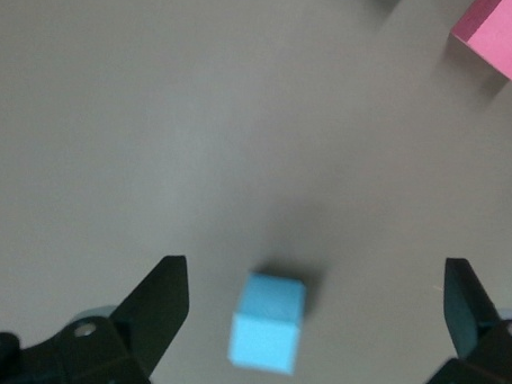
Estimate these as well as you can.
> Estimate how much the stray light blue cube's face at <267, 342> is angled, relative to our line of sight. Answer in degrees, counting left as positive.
13
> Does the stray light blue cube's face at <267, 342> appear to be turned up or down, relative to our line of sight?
Down
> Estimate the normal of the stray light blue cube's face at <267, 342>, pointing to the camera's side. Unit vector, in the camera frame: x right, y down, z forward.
(-0.20, 0.48, -0.86)
